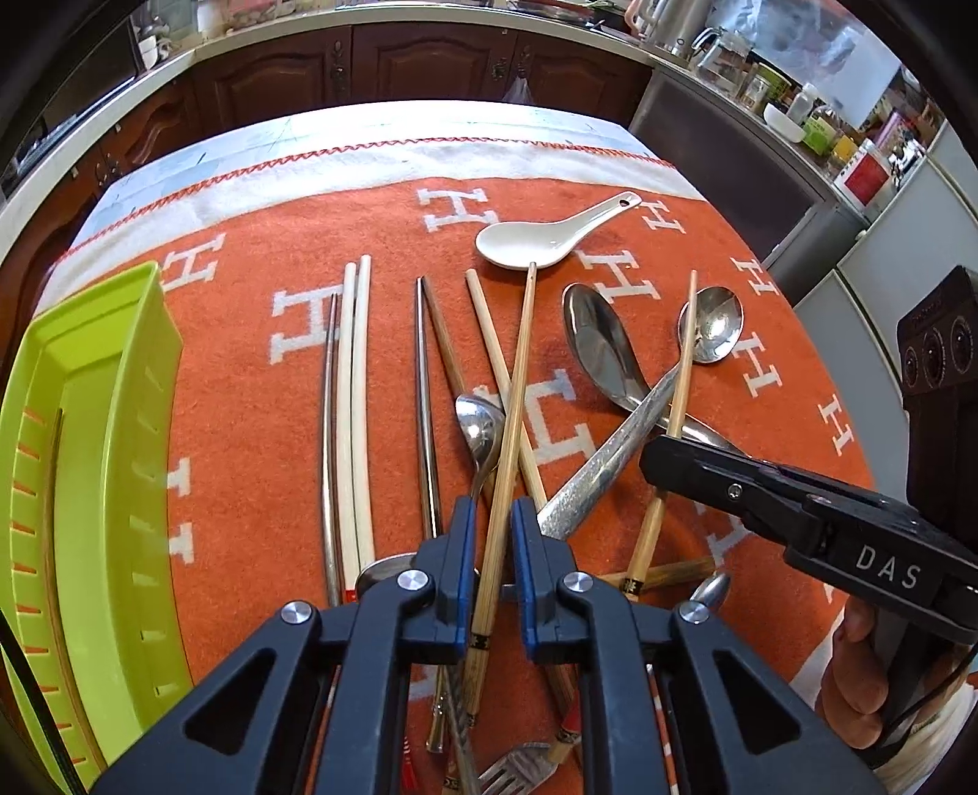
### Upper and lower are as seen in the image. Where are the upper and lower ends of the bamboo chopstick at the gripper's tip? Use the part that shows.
<533, 262> and <466, 717>

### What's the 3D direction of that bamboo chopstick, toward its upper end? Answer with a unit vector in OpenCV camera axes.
[0.15, -0.85, 0.50]

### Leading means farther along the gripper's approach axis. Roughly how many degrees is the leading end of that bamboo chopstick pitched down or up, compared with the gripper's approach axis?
47 degrees up.

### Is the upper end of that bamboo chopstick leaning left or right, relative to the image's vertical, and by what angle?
8 degrees right.

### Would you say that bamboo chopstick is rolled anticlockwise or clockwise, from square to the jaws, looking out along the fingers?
Clockwise.

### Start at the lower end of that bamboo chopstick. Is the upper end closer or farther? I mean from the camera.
Farther.

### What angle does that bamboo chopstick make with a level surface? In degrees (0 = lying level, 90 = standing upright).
1 degree.

